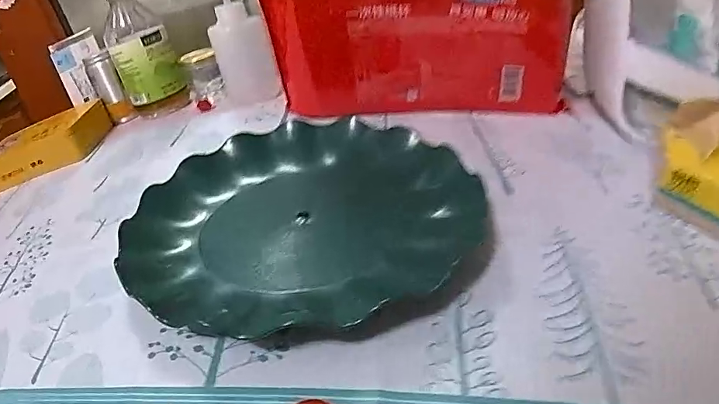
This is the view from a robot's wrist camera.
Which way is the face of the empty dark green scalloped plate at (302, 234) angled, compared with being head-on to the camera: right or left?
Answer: left
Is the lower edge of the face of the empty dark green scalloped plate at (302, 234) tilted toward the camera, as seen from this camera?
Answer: yes
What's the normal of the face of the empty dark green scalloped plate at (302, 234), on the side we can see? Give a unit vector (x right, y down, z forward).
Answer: (-0.09, -0.83, -0.55)
